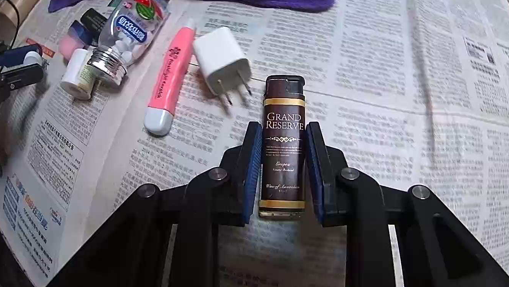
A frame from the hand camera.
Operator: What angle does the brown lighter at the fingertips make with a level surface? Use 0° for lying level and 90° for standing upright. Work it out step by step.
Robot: Ends: upper (284, 74); lower (280, 219)
Axis, lower to upper (right, down, forward): x=0.07, y=-0.97, z=0.22
Up: x=-0.13, y=-0.25, z=-0.96
Result: 1°.
